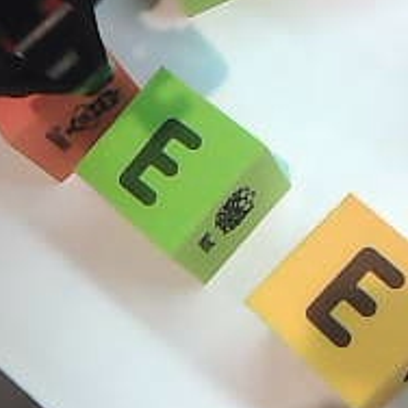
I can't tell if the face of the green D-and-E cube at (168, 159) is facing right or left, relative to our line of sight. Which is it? Left
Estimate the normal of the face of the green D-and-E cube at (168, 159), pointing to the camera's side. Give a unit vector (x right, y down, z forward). (-0.24, -0.27, -0.93)
